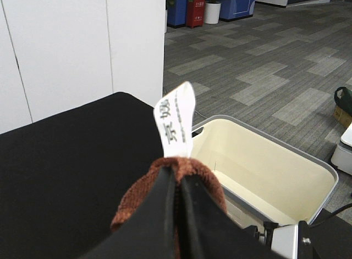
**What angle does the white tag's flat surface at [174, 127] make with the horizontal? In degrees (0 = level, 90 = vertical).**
48 deg

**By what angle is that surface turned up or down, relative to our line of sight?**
Up by 16 deg

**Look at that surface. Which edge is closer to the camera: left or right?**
Right

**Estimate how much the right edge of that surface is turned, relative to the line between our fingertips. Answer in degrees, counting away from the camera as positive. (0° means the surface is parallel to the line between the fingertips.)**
-29

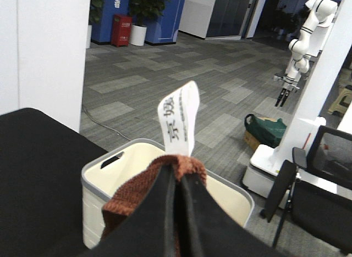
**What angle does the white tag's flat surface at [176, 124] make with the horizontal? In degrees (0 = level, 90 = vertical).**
66 deg

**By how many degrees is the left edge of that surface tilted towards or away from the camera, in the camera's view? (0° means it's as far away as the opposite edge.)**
Away by 32 deg

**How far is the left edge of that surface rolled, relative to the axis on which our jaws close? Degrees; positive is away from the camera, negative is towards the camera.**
33

